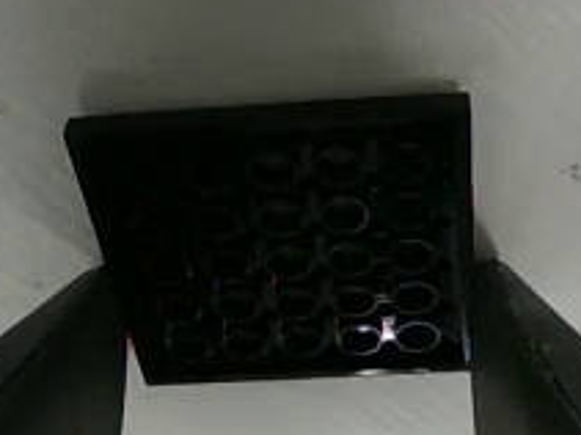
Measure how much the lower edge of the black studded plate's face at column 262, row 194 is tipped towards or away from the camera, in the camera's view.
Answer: 41 degrees away
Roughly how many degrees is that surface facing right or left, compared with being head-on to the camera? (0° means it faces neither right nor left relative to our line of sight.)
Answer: 5 degrees left
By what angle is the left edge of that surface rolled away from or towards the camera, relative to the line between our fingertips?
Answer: 1 degree away
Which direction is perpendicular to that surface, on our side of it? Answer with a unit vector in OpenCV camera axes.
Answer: x=-0.04, y=0.67, z=-0.74
